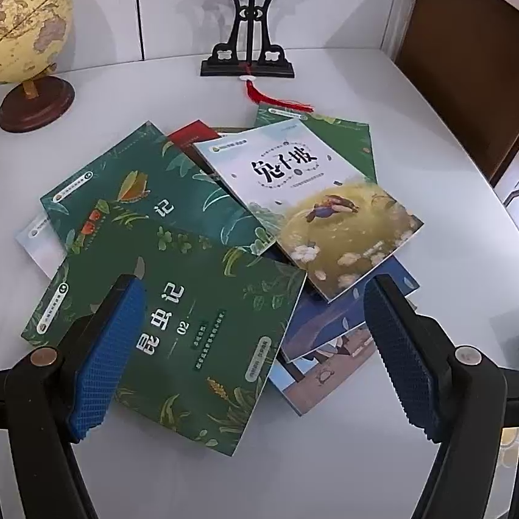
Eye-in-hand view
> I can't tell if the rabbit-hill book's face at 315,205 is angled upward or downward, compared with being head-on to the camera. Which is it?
upward
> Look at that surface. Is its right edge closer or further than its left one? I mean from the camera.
further
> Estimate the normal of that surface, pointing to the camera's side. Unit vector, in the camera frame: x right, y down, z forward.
[0.22, -0.56, -0.80]
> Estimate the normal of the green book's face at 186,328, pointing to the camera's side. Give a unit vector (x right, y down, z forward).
[-0.08, -0.37, -0.92]
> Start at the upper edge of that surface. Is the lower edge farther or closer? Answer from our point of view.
closer
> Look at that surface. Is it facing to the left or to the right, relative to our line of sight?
to the left
